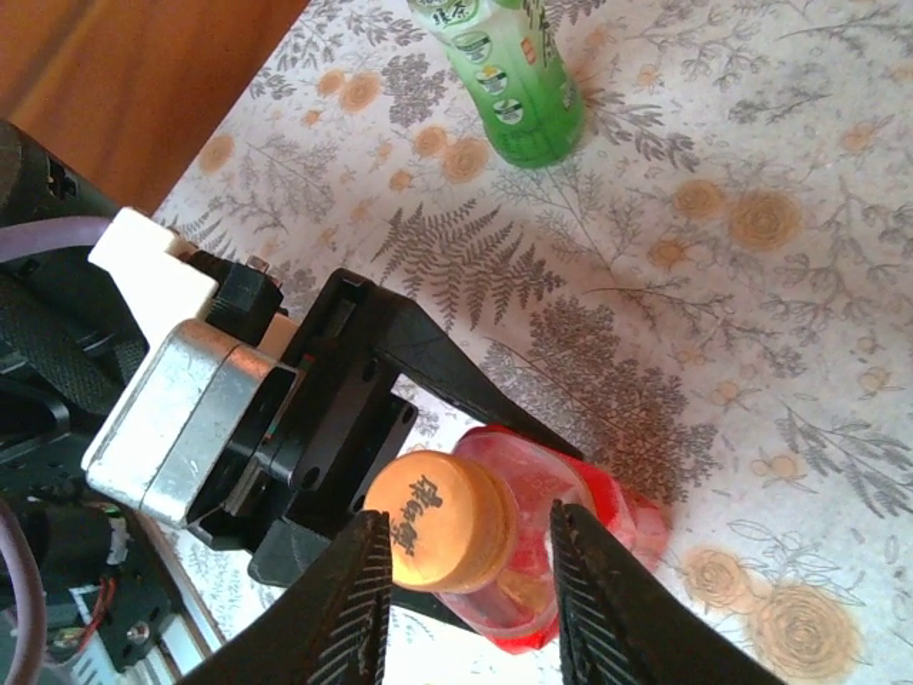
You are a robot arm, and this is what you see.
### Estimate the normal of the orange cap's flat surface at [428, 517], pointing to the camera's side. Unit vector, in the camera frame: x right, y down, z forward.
(-0.37, -0.26, -0.89)

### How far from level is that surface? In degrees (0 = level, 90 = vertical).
4°

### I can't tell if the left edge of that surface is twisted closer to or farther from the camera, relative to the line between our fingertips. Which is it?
Farther from the camera

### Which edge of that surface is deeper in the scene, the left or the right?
The left edge

